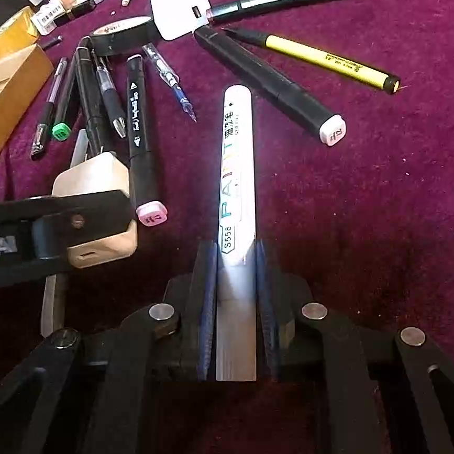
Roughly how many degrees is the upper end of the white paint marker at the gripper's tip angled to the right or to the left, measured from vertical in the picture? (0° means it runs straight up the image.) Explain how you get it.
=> Ends: upper column 237, row 85; lower column 236, row 381
Result: 0°
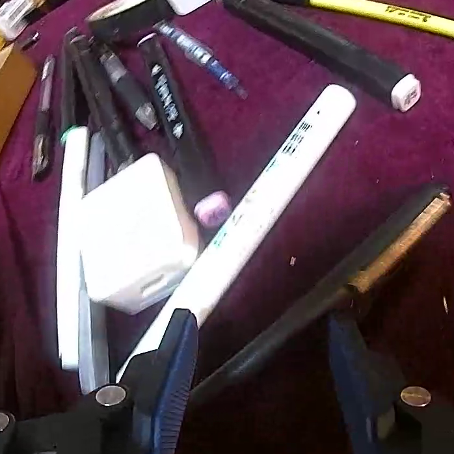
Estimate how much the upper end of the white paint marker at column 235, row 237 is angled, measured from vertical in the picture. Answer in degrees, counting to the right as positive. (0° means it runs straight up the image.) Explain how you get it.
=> Ends: upper column 350, row 92; lower column 121, row 383
Result: 38
